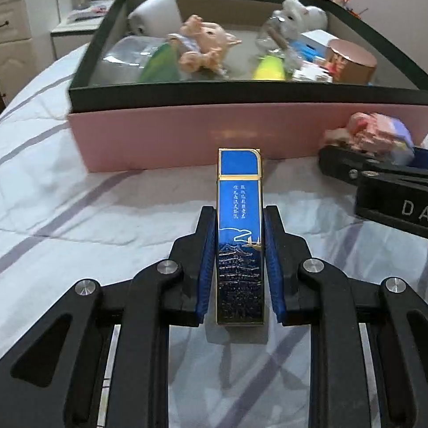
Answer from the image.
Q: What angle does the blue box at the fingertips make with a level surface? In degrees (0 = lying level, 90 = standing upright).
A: 18 degrees.
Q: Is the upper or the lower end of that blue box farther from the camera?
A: Upper.
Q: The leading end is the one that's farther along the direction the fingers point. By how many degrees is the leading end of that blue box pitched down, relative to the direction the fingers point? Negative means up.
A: -47
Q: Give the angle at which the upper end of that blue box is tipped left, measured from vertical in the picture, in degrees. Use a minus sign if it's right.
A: 1
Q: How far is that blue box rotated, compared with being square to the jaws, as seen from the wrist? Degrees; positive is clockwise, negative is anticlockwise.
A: 0
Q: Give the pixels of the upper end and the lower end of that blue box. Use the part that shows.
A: [238, 147] and [240, 326]
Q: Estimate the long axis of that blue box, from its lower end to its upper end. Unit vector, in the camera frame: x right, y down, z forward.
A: (0.02, -0.97, 0.23)
